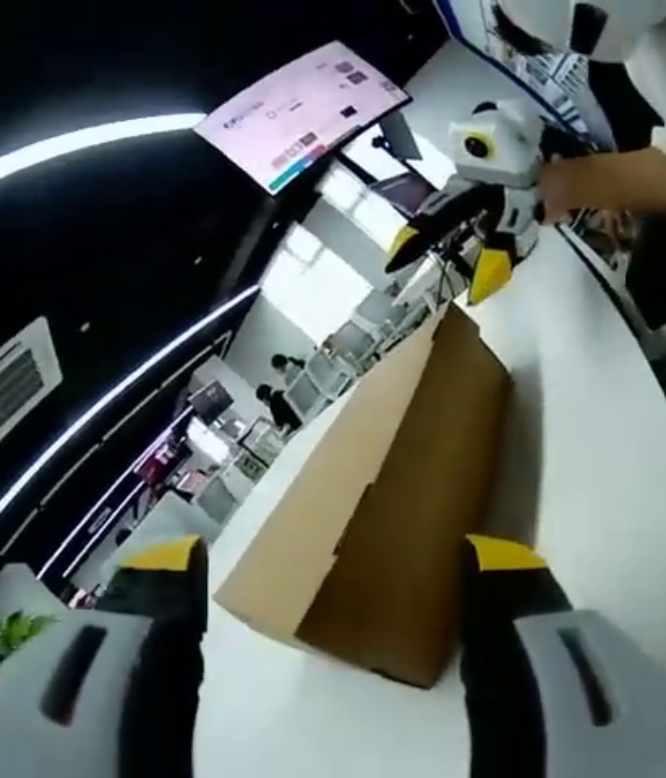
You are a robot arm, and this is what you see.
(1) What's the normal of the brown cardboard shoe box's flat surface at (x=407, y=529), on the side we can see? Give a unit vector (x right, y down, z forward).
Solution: x=0.54, y=-0.42, z=-0.73
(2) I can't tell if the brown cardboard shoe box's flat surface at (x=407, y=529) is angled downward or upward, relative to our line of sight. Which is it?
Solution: Up.
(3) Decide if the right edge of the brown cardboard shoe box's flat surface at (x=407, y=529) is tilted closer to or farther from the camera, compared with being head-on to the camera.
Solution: Farther.
